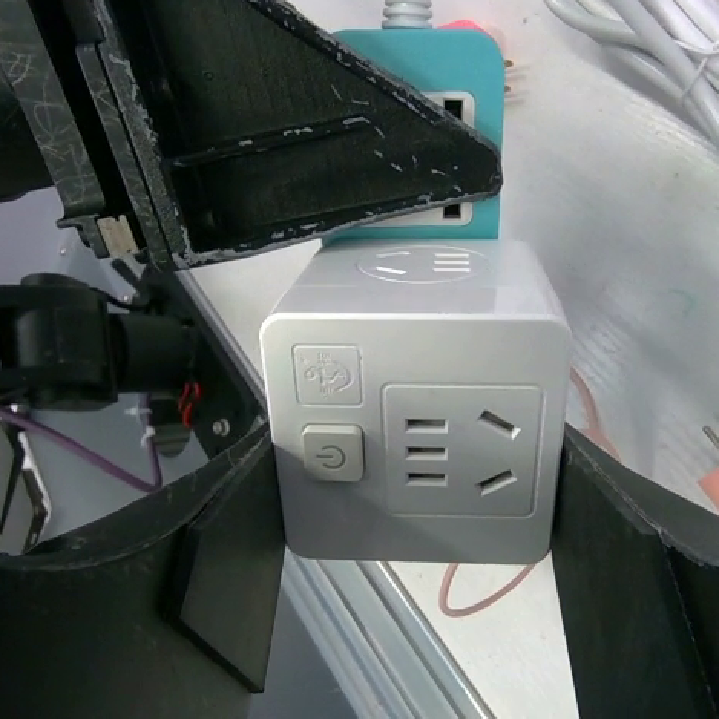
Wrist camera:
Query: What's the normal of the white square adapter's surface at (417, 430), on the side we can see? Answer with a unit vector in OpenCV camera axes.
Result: (-0.16, 0.34, -0.92)
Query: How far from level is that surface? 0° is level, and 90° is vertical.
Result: 39°.
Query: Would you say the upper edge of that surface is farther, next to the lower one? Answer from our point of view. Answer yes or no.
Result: No.
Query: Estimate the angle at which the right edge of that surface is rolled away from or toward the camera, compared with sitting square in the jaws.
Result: 4° toward the camera.
